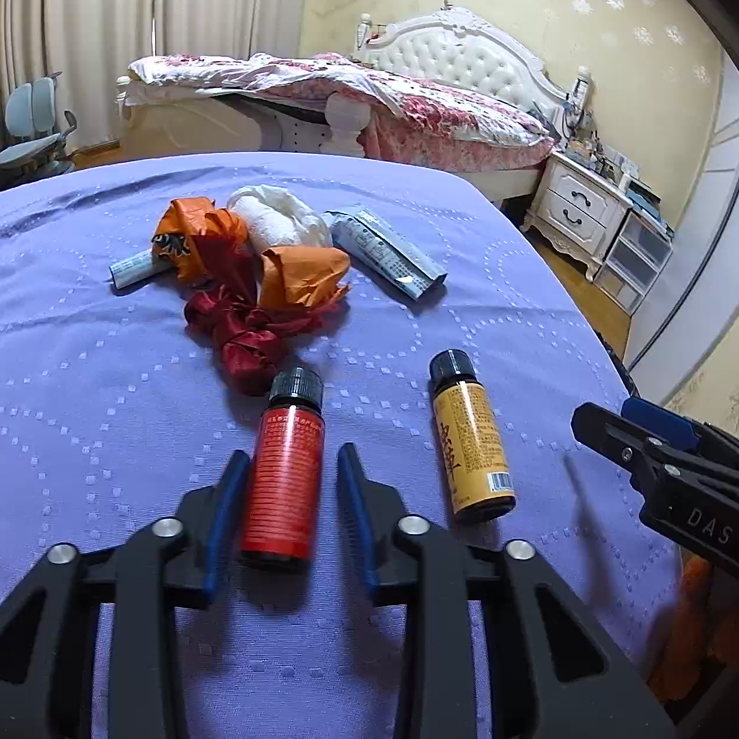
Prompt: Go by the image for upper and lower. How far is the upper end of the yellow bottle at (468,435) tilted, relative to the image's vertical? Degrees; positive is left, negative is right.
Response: 15

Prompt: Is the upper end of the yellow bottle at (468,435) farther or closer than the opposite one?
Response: farther

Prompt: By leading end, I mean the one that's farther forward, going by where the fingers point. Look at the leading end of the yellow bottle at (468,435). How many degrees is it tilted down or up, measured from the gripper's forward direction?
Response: 34 deg up

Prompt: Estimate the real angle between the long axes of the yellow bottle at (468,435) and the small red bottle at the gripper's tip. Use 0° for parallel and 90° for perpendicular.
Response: 6 deg

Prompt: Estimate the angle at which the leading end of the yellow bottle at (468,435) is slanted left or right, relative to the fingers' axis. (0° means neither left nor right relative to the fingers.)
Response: 2 deg right

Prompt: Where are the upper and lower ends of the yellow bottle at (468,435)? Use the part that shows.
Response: (442,351) and (487,521)

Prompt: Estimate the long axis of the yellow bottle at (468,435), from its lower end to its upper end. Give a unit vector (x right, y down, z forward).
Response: (-0.12, -0.76, 0.64)

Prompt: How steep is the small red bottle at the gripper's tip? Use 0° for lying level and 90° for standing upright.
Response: 1 deg

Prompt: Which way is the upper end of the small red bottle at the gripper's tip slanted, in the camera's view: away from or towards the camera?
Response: away from the camera

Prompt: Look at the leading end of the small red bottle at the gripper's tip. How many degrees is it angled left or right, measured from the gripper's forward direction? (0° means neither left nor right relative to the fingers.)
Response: 8 deg right

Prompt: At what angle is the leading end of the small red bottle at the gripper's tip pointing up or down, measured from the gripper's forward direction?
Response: 35 deg up

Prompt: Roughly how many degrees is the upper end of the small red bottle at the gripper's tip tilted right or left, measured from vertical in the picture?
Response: 8 deg right

